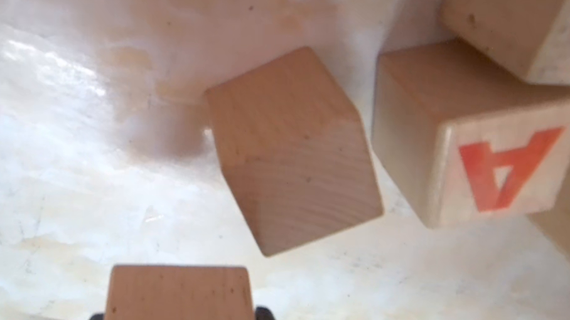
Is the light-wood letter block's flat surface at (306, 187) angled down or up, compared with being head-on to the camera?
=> Down
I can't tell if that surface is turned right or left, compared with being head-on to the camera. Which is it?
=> Right
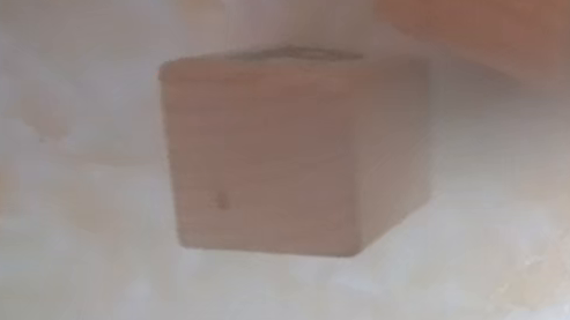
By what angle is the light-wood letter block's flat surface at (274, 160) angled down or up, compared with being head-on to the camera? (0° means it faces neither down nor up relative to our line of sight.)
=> Down by 14 deg
